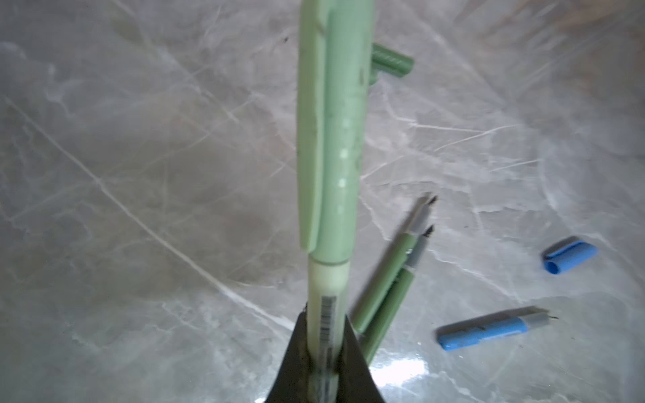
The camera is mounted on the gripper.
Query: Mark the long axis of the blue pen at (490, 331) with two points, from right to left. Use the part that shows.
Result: (549, 316) and (439, 345)
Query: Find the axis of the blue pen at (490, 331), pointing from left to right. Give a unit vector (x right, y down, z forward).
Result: x=0.97, y=-0.07, z=0.24
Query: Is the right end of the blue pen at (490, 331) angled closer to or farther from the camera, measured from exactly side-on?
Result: Farther from the camera
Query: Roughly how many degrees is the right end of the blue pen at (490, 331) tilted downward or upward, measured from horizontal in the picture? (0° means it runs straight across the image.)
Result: 15 deg upward
